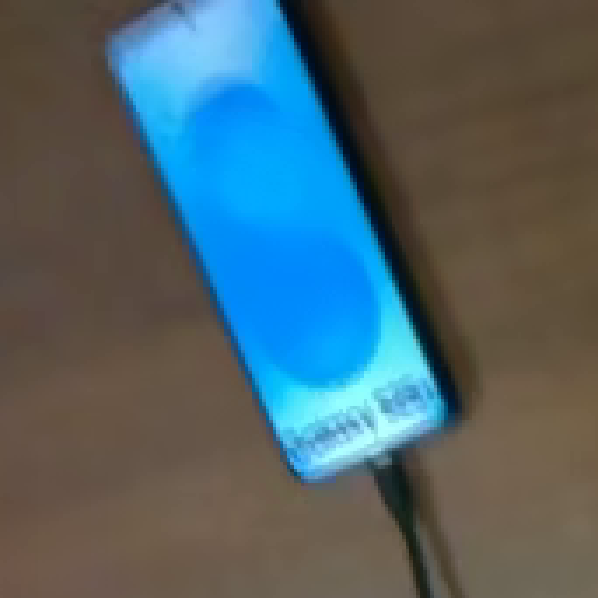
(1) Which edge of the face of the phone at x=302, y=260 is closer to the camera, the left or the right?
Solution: right
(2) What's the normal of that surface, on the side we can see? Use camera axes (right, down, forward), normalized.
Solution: (-0.71, -0.01, -0.70)
